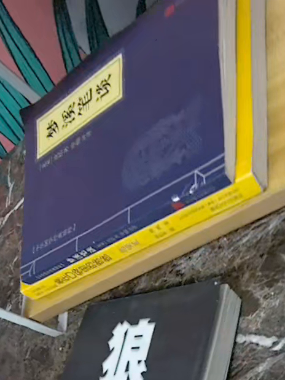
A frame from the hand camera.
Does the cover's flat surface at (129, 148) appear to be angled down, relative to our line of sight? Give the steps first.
Normal (right, down, forward): x=-0.72, y=-0.42, z=-0.56
Result: Nope.

